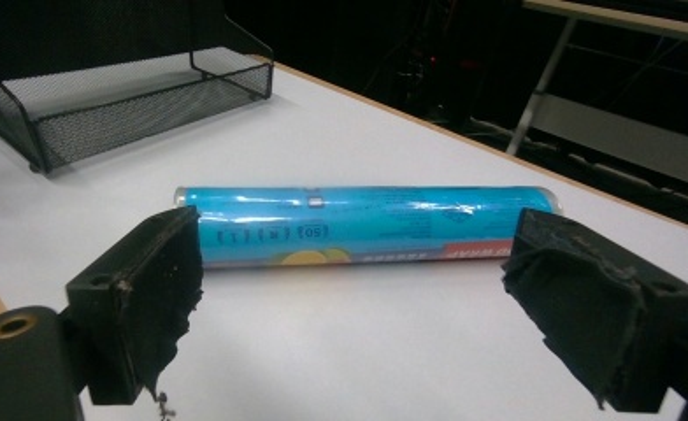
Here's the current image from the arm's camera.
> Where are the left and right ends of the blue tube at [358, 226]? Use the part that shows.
[176, 226] and [559, 226]
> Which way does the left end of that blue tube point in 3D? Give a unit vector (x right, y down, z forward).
[-0.97, -0.01, -0.26]
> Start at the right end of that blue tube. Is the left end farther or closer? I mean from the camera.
closer
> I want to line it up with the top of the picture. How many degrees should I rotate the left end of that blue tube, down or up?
0°
